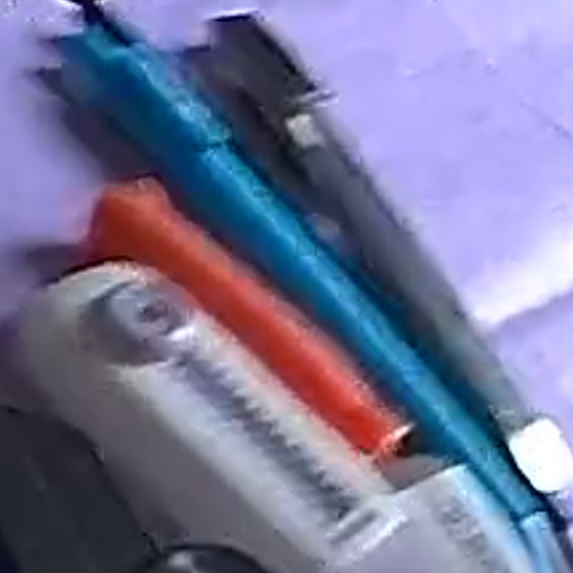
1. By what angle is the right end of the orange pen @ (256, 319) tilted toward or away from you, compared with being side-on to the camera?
Toward by 19°
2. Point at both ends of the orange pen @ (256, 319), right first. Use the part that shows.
(402, 451) and (107, 187)
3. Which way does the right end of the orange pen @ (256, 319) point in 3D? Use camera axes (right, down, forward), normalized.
(0.73, 0.61, -0.32)
